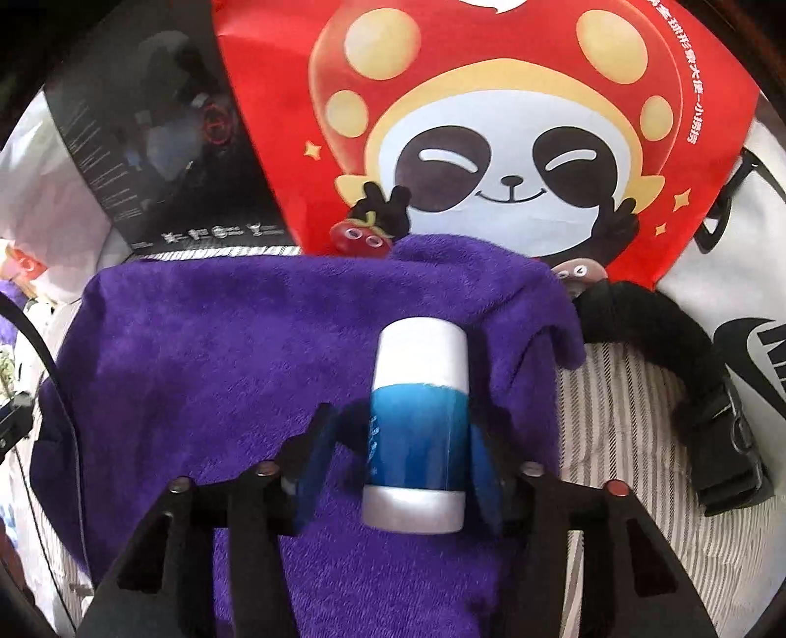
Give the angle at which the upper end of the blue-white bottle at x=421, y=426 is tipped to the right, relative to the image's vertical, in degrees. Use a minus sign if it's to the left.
3
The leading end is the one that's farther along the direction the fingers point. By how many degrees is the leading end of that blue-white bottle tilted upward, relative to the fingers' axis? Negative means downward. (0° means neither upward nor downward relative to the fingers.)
51
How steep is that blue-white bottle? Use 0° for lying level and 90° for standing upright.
3 deg.
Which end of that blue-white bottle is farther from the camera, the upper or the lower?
Upper.
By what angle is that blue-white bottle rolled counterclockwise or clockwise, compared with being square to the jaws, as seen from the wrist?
5 deg CW.
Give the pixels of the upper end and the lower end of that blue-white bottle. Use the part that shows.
x=426, y=317 and x=414, y=533
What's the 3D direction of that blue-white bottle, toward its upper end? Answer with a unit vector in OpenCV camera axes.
(0.08, -0.89, 0.45)
